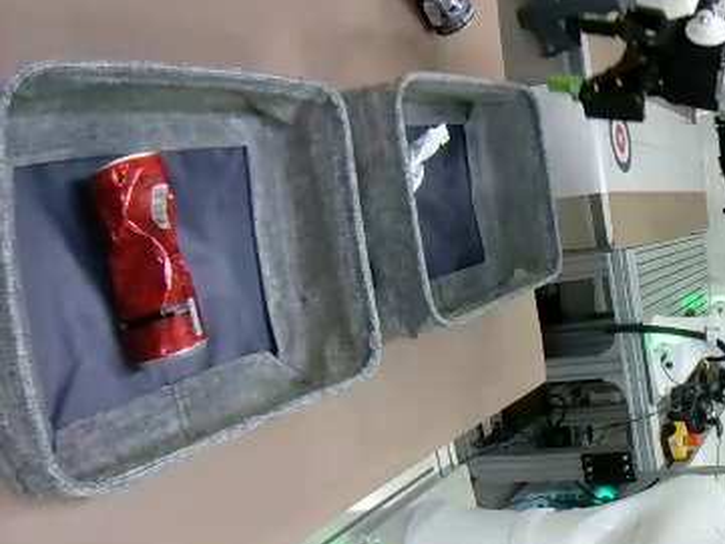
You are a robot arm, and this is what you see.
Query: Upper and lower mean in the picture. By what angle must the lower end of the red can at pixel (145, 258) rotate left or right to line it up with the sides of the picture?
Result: Turn it left by 11 deg.
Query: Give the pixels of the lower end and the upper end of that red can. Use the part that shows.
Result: (169, 359) and (128, 156)
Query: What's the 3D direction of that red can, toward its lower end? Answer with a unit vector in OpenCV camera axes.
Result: x=0.21, y=0.98, z=0.06
